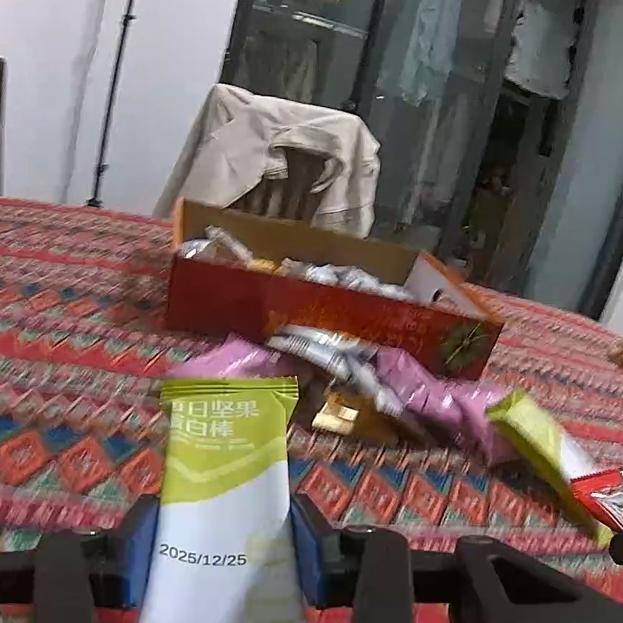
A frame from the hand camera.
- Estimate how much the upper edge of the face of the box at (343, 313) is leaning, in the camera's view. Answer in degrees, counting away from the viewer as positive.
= -28
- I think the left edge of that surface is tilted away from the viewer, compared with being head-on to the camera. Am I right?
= No
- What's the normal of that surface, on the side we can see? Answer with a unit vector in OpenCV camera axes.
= [0.19, 0.45, -0.87]
